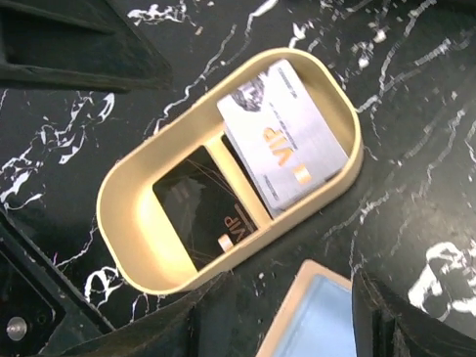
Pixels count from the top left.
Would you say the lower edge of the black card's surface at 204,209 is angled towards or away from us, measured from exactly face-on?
towards us
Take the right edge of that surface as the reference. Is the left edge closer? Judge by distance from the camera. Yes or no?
no
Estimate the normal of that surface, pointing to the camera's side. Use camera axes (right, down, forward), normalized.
x=-0.42, y=-0.20, z=-0.88
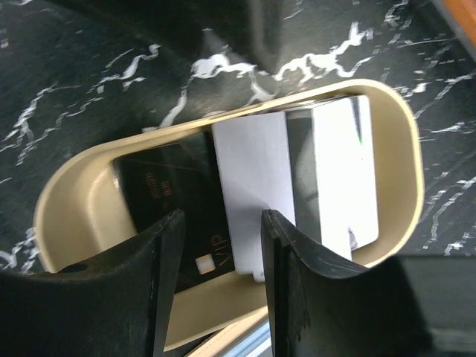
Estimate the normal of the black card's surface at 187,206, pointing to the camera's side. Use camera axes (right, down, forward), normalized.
x=0.23, y=0.16, z=-0.96
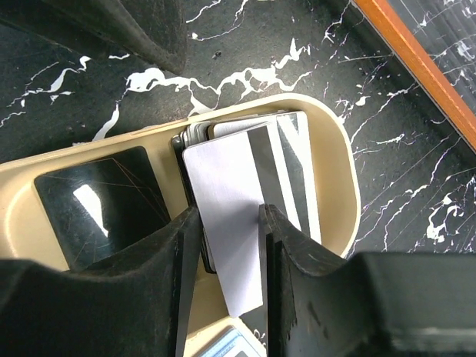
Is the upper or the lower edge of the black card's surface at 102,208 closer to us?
the upper edge
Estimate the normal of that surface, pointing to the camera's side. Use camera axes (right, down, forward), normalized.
x=0.29, y=0.12, z=-0.95
